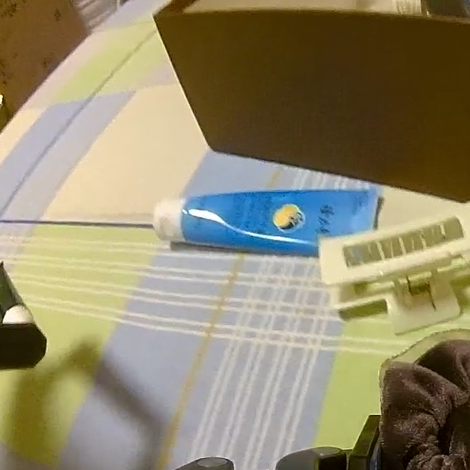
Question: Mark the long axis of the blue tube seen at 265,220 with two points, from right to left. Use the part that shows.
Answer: 378,218 and 154,224

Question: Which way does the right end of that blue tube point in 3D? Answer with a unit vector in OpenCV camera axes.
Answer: (0.95, -0.01, -0.30)

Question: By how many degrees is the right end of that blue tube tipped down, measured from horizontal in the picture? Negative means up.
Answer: -1

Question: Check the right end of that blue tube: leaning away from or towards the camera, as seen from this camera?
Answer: towards the camera

